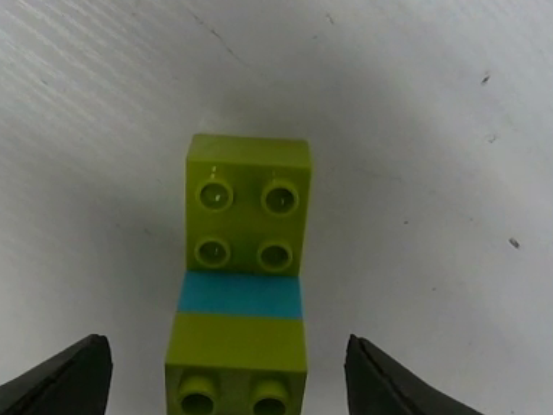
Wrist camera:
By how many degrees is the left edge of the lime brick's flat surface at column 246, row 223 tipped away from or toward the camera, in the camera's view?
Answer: 3 degrees away
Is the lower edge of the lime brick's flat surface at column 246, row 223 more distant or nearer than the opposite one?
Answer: more distant
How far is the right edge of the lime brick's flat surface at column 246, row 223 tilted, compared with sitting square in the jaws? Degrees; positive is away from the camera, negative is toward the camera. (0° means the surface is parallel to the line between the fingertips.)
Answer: -2
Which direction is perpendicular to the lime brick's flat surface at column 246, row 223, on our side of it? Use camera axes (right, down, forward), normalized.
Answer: (0.01, 0.40, -0.92)
